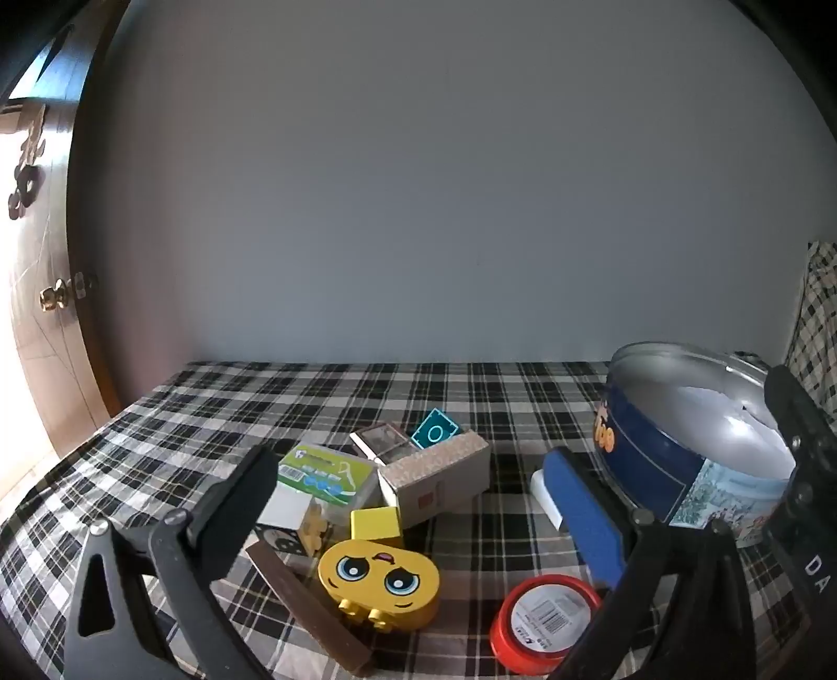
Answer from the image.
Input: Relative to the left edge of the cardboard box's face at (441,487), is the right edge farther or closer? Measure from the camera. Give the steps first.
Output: Normal (right, down, forward): (0.52, 0.18, -0.84)
Result: farther
